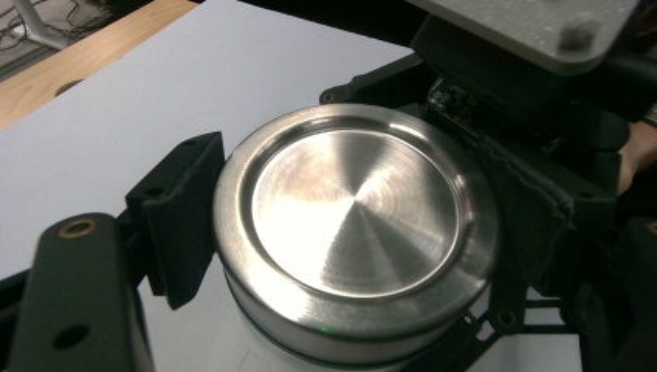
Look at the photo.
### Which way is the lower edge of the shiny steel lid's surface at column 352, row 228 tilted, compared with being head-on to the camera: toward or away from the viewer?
toward

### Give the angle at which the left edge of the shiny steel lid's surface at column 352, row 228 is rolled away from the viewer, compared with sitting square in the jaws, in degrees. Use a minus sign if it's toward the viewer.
-2

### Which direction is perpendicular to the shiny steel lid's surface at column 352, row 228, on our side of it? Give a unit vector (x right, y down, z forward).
(0.04, -0.58, -0.82)

